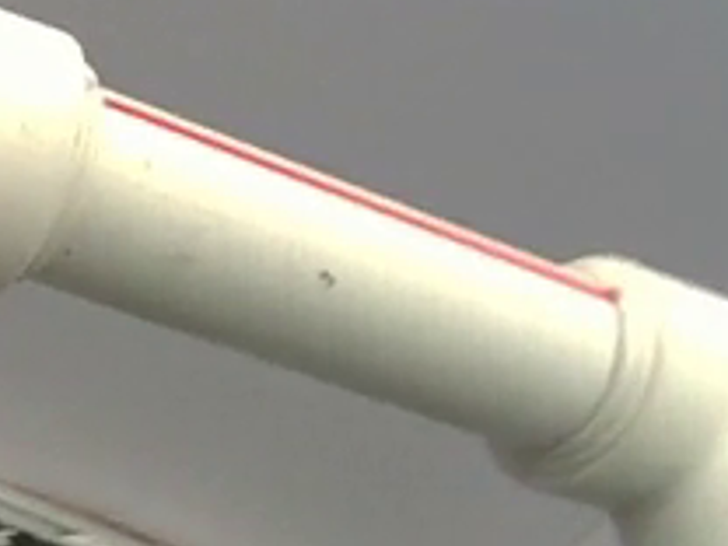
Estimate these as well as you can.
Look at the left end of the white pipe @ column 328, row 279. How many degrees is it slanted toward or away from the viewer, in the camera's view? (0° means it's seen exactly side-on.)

35 degrees toward.

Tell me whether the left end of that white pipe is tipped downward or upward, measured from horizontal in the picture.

Up.

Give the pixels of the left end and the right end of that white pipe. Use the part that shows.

column 71, row 179 and column 607, row 389

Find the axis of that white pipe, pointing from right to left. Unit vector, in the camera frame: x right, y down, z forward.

x=-0.76, y=-0.32, z=-0.57

